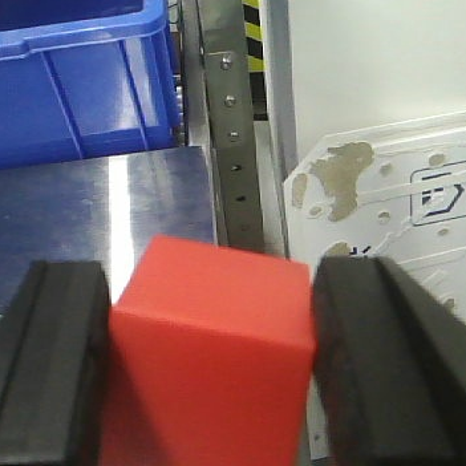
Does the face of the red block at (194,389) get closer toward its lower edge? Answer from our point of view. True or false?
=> false
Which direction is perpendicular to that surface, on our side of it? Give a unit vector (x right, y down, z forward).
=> x=0.00, y=0.45, z=-0.89
